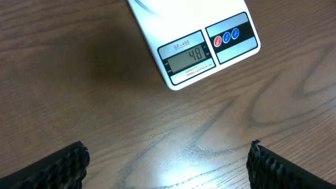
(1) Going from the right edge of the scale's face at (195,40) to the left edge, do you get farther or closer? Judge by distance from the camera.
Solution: closer
